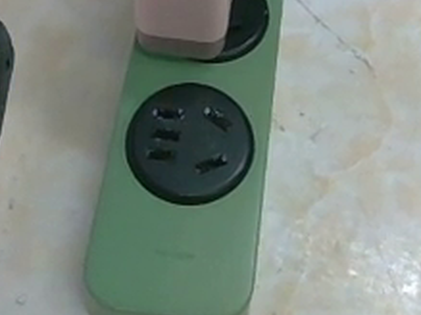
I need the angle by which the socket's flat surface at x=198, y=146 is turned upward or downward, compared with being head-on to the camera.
22° upward.
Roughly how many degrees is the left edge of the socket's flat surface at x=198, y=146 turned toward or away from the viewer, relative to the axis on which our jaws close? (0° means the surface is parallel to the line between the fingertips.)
5° toward the viewer.
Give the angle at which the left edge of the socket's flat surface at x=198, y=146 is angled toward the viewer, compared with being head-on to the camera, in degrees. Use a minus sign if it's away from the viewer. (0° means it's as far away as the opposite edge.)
2
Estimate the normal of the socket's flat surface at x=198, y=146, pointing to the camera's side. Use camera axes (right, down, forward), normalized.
(0.05, -0.37, -0.93)
